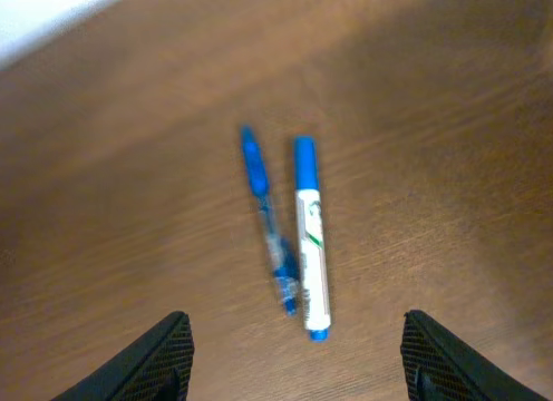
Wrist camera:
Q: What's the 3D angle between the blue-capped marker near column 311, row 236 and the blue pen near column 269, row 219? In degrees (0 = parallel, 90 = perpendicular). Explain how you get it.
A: Ends: upper column 302, row 137; lower column 319, row 341
Axis, lower to upper (right, down, forward): (-0.07, -0.99, 0.12)
Other ends: upper column 243, row 126; lower column 296, row 314
Other axis, lower to upper: (-0.27, -0.95, 0.16)
Result: 12°
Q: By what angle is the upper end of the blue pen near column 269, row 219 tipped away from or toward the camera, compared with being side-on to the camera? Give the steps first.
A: Ends: upper column 243, row 126; lower column 296, row 314
Axis, lower to upper (right, down, forward): (-0.27, -0.95, 0.16)
Result: 7° away from the camera
